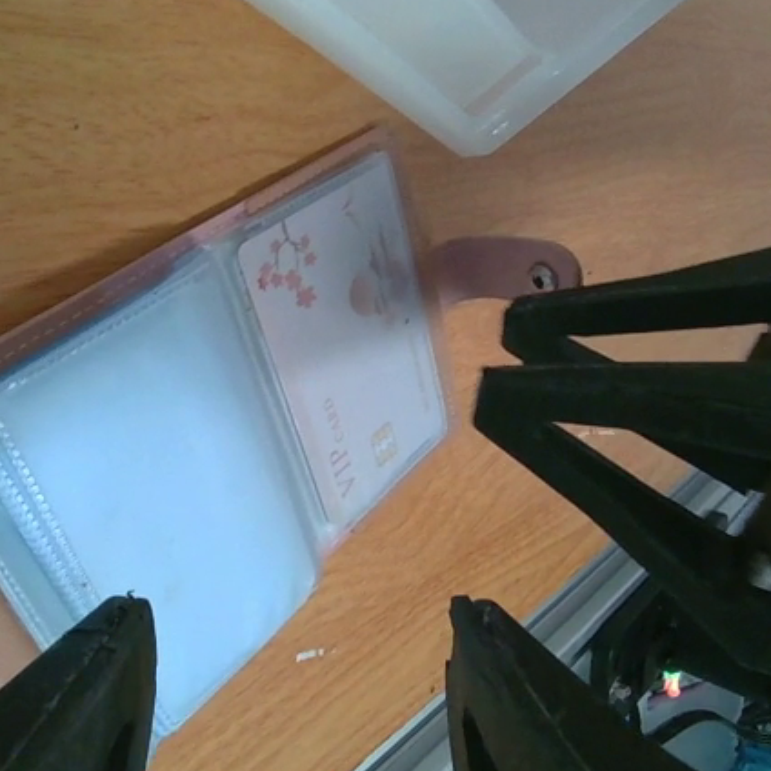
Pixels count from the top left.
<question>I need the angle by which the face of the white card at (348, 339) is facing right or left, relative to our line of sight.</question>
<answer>48 degrees right</answer>
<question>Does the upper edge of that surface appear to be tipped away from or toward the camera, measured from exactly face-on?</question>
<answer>Toward</answer>
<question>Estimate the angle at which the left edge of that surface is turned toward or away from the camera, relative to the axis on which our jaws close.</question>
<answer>44 degrees toward</answer>
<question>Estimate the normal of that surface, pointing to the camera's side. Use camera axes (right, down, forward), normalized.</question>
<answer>[0.77, 0.17, -0.62]</answer>
